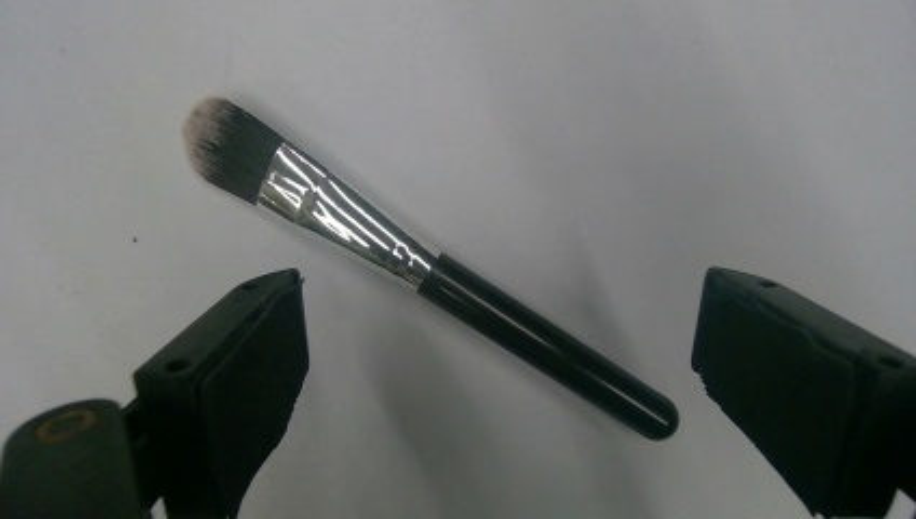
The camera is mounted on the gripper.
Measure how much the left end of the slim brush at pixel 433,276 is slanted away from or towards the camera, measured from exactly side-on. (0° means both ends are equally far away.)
0°
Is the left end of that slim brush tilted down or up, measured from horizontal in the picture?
up
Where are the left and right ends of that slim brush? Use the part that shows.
186,119 and 675,428
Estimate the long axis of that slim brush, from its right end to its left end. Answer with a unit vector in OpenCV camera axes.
[-0.84, -0.53, -0.02]
